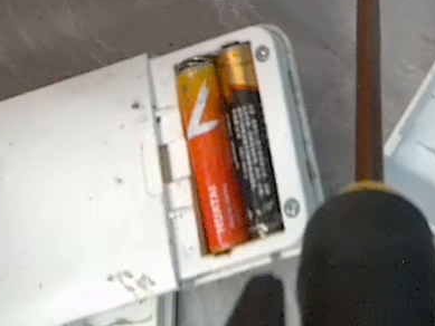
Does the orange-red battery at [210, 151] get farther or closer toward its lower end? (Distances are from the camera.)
Closer
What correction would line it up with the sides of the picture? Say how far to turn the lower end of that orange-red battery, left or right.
Turn it left by 10°
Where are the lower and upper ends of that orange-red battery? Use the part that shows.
[227, 251] and [193, 57]
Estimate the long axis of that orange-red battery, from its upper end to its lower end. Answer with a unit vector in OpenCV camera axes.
x=0.22, y=0.96, z=-0.15
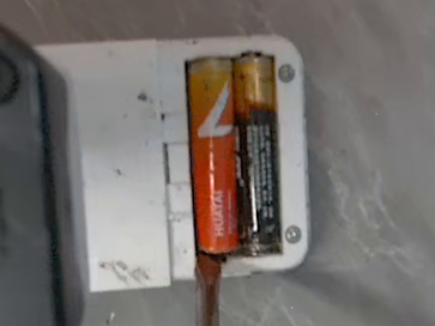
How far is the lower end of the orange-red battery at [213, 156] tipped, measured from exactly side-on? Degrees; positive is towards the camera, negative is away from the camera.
3
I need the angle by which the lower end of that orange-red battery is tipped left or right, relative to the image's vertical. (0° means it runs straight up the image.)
Right by 3°
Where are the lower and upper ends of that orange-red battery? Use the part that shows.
[218, 255] and [209, 56]
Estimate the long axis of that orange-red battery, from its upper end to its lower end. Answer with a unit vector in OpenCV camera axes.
x=0.05, y=1.00, z=-0.04
